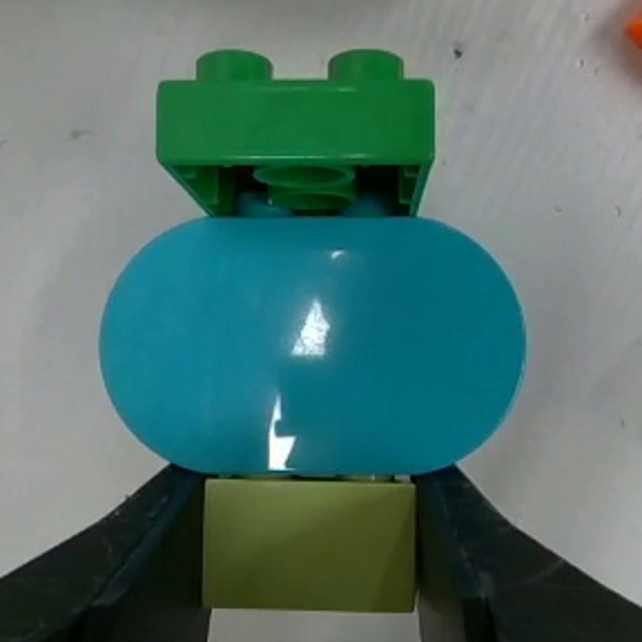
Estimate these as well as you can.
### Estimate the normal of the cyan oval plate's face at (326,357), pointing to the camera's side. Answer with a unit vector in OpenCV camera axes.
(-0.07, 0.08, -0.99)

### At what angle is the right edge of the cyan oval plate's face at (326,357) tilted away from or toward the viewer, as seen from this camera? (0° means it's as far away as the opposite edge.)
toward by 4°

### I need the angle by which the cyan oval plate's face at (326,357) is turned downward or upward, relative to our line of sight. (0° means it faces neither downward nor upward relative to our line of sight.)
down by 7°

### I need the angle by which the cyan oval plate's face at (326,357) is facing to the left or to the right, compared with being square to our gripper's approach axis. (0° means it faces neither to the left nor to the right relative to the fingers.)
left by 3°

